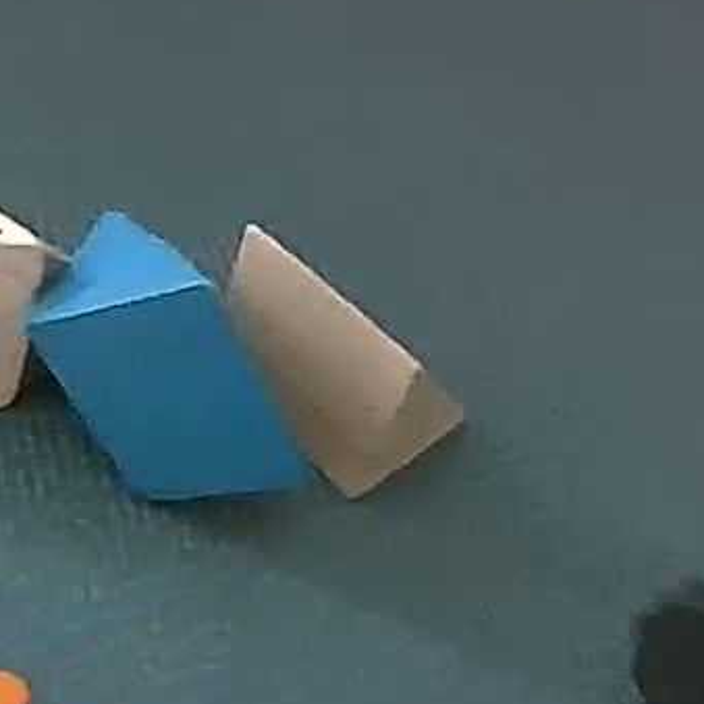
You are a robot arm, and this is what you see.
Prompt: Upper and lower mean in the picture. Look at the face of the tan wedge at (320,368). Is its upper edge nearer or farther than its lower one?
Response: Nearer

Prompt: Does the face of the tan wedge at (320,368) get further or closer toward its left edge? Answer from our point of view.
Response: Further

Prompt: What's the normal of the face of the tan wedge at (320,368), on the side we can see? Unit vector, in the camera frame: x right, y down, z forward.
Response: [-0.51, 0.42, -0.75]

